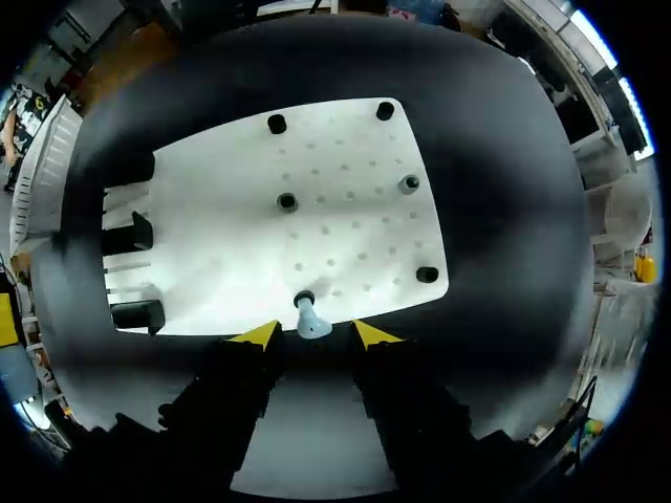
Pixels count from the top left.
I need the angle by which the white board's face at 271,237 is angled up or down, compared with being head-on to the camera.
up by 5°
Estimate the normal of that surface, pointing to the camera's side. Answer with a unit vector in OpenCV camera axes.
(0.06, -0.03, -1.00)
